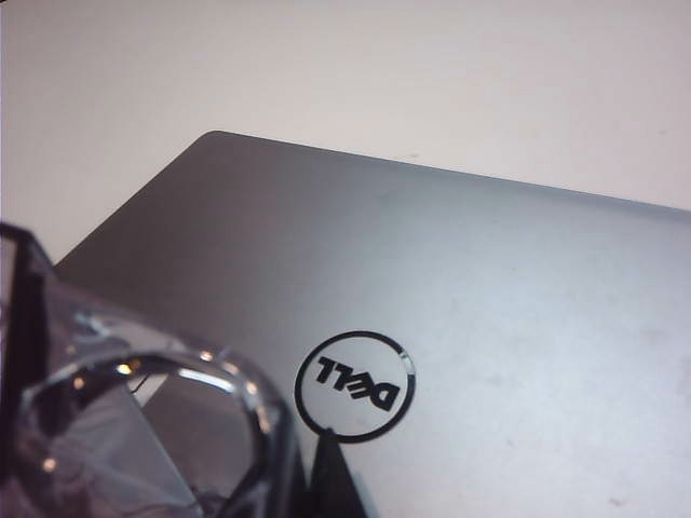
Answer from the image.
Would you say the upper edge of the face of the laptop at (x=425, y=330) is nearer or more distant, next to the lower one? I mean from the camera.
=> More distant.
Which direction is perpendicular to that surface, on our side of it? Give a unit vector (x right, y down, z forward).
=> x=-0.19, y=-0.67, z=-0.72
